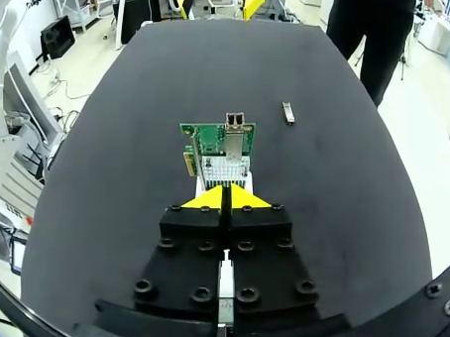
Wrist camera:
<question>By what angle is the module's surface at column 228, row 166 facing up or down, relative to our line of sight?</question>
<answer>51 degrees down</answer>
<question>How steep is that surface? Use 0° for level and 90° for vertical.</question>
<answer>81 degrees</answer>
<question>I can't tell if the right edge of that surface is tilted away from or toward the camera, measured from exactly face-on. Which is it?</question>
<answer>toward the camera</answer>
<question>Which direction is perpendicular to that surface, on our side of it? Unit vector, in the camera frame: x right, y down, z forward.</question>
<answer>[-0.10, 0.79, -0.61]</answer>
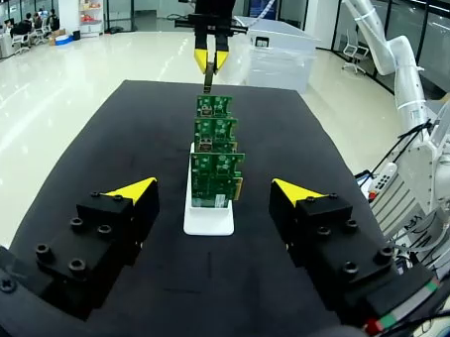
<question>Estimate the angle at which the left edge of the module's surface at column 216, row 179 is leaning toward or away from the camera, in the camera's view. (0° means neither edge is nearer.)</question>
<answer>4 degrees toward the camera</answer>
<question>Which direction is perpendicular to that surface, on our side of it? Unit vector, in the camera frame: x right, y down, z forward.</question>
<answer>[0.08, 0.71, -0.70]</answer>
